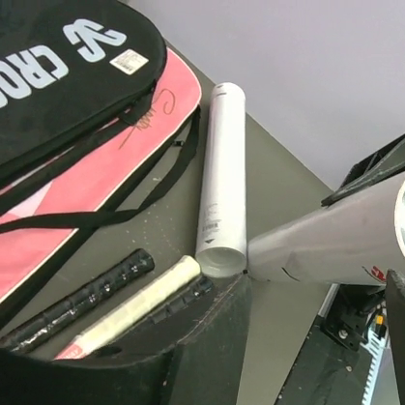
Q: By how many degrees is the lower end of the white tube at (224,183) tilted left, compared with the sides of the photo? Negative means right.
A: 2
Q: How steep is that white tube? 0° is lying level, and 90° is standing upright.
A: 0 degrees
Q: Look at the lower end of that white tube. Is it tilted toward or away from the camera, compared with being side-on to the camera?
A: toward the camera
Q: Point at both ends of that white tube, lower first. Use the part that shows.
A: (222,277) and (227,82)
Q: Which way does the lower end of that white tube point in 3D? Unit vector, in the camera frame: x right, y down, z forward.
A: (-0.06, 0.71, -0.70)
